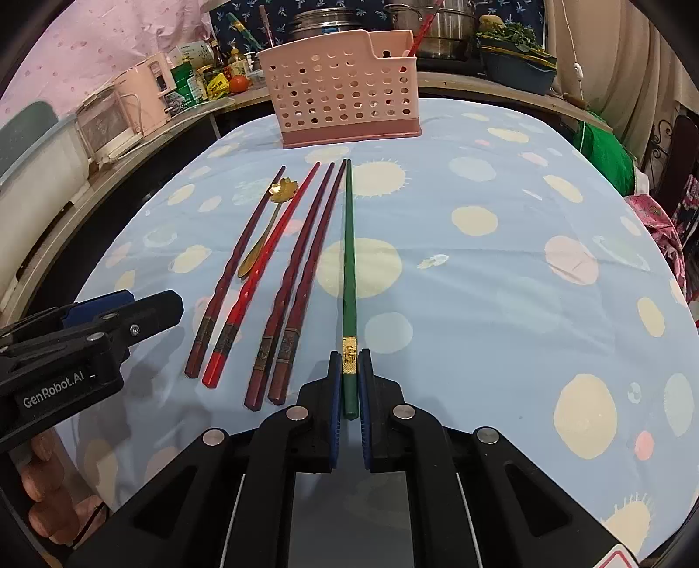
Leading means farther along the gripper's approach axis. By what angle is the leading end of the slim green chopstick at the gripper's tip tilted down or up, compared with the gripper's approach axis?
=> 36 degrees up.
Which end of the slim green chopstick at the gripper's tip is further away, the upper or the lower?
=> The upper end.
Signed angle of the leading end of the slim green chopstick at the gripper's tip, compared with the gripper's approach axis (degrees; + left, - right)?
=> 1
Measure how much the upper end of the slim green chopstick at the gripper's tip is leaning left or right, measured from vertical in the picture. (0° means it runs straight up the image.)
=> 0 degrees.
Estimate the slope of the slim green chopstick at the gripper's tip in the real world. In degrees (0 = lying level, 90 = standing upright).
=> 2 degrees.
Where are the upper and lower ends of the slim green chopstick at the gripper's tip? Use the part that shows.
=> 348,159 and 350,420
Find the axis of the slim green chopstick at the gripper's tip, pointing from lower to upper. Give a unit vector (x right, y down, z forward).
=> x=-0.01, y=-0.75, z=0.66
